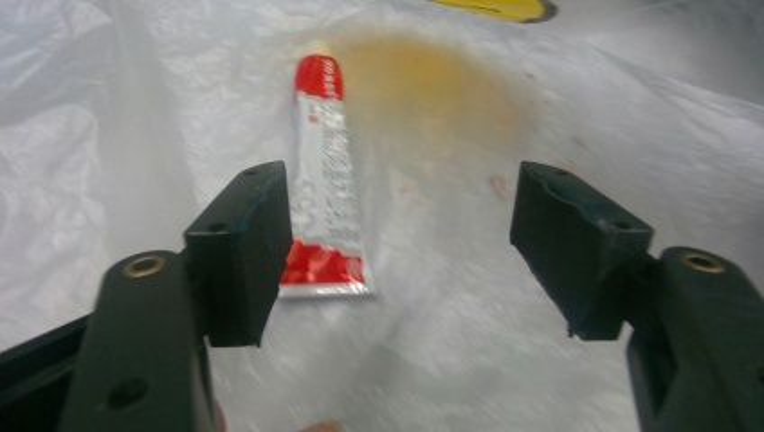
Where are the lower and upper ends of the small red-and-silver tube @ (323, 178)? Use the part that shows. (331, 295) and (315, 54)
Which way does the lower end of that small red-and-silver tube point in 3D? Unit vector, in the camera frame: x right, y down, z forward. x=0.13, y=0.88, z=-0.46
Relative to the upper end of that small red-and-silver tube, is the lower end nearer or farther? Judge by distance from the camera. nearer
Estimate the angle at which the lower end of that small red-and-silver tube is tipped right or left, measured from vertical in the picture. 4° right
